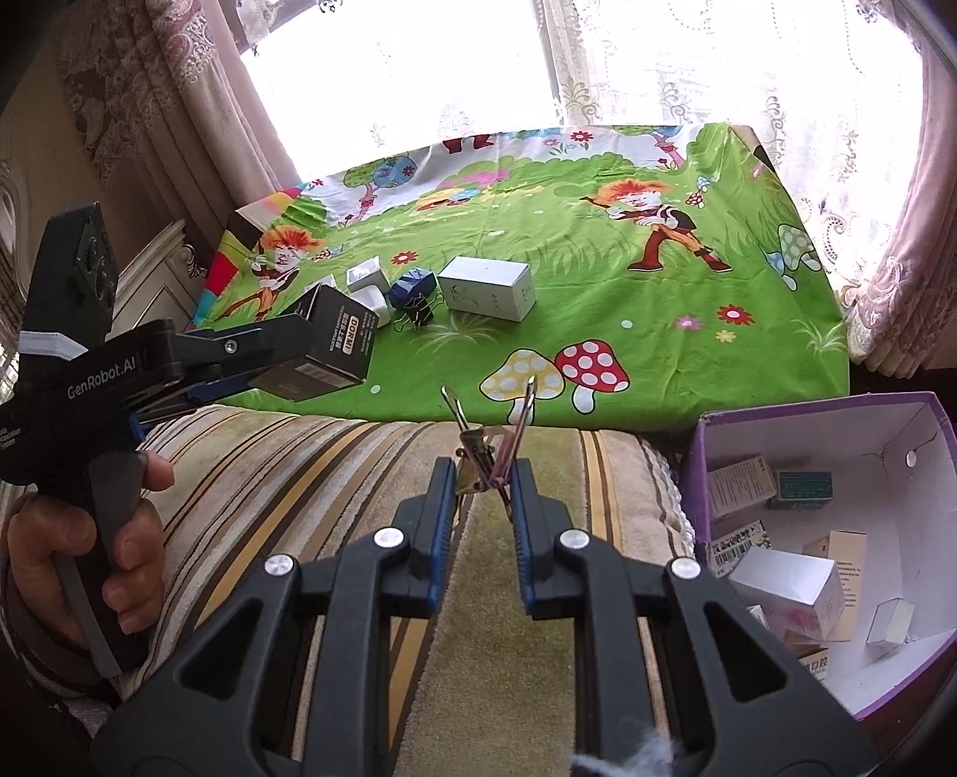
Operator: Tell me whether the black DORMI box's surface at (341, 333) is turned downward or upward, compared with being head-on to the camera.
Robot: Up.
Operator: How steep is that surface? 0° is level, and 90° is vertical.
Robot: 70 degrees.
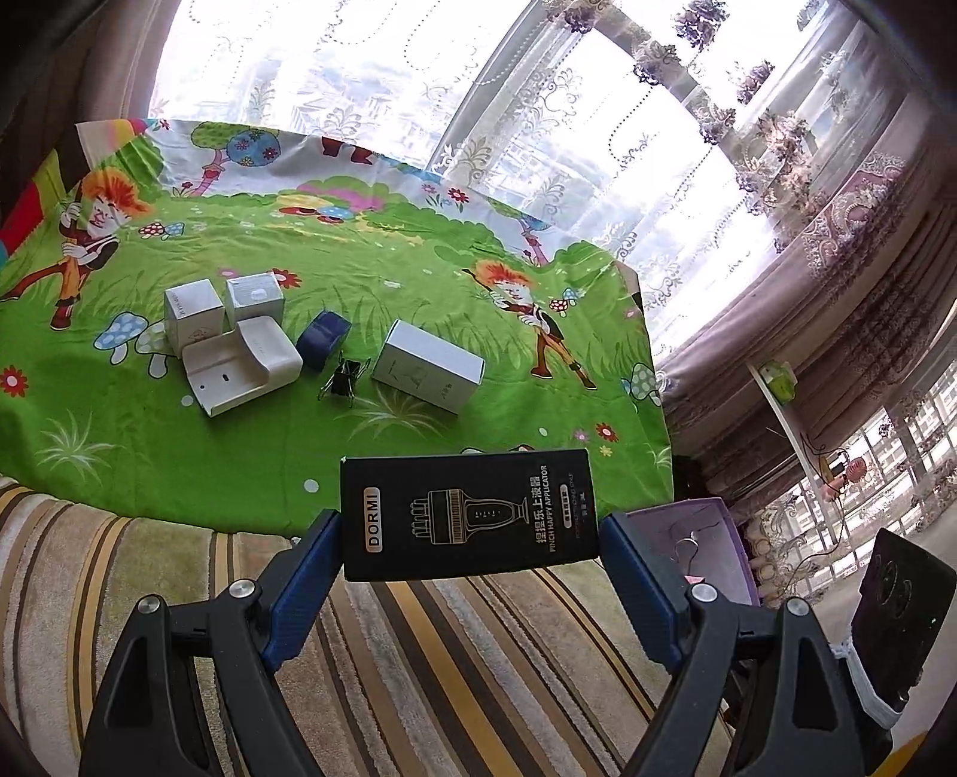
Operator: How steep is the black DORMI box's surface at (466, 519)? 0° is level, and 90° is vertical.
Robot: 28 degrees.
